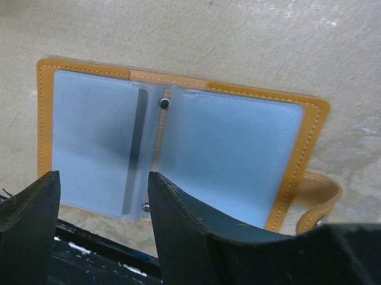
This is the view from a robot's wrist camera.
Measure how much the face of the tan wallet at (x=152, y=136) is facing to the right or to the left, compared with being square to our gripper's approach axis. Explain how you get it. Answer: Normal (right, down, forward): [-0.04, 0.36, -0.93]
Fingers: [-0.19, -0.75, 0.63]
Result: 19° to the left.
